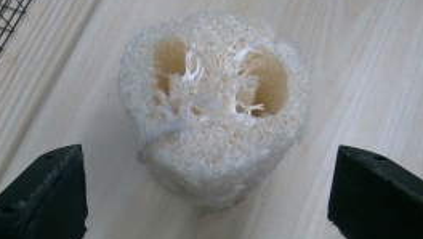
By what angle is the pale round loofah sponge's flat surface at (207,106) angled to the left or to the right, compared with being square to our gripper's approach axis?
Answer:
9 degrees right
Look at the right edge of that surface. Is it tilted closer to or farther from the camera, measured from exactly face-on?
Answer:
Farther
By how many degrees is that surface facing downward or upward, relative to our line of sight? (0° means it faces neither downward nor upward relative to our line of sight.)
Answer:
32 degrees up
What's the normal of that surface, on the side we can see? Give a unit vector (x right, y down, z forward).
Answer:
x=0.20, y=-0.48, z=-0.85
